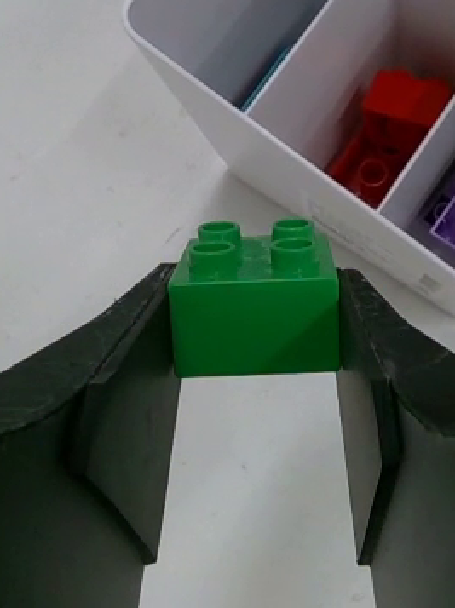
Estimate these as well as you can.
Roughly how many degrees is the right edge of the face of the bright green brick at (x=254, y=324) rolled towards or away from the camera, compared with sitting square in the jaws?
0°
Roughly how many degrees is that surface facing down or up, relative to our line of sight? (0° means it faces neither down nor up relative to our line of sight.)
25° down
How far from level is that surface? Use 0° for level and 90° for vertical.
34°
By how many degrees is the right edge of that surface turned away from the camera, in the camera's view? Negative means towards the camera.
-3
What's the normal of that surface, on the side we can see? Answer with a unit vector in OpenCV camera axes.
x=-0.08, y=0.39, z=-0.92
